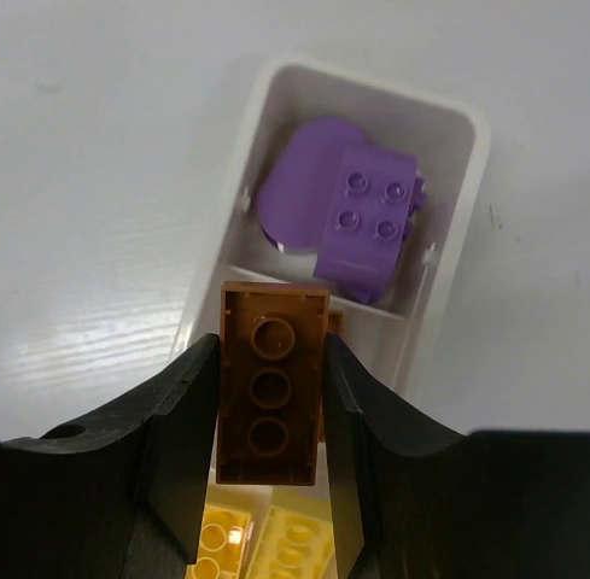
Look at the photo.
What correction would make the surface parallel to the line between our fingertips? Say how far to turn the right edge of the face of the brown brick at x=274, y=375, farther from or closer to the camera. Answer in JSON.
{"turn": "none", "degrees": 0}
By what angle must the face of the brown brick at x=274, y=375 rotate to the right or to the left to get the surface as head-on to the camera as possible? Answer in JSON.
{"turn": "right", "degrees": 3}
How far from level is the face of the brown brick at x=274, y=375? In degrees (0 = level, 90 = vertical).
4 degrees
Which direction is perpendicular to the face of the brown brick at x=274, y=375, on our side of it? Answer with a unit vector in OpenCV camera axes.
(0.00, 0.03, -1.00)
